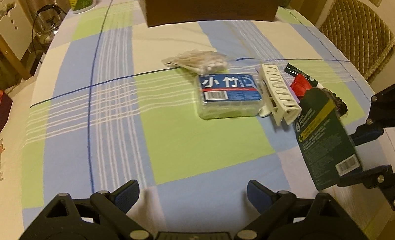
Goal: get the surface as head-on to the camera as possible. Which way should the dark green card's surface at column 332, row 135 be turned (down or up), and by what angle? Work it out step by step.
Normal (right, down, forward): [-0.99, 0.13, -0.01]
Result: Turn it 11 degrees up
